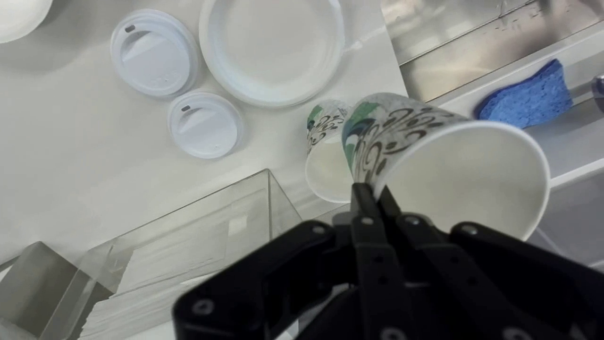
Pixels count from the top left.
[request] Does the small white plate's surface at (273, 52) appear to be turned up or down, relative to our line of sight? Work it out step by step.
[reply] Normal (right, down, forward): [0.08, 0.51, -0.86]
Result: Down.
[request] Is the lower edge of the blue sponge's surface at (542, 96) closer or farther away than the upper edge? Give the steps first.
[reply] Normal (right, down, forward): [0.03, 0.51, -0.86]
Result: Farther away.
